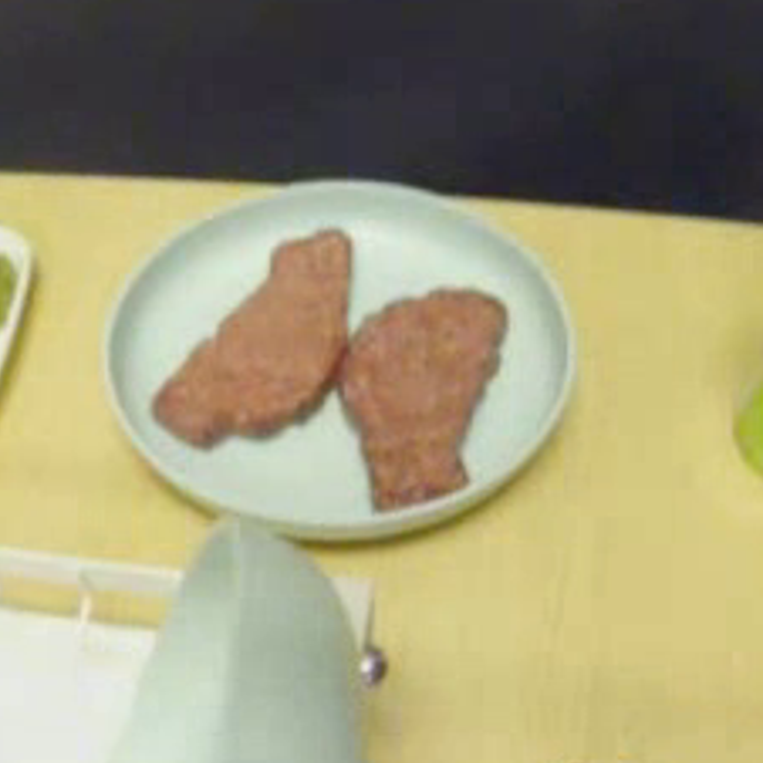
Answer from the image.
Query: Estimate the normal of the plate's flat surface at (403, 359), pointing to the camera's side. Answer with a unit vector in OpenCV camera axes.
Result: (0.02, -0.66, -0.75)
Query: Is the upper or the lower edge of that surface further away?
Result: Upper.
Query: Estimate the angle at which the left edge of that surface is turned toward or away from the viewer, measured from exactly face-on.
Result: 3° toward.
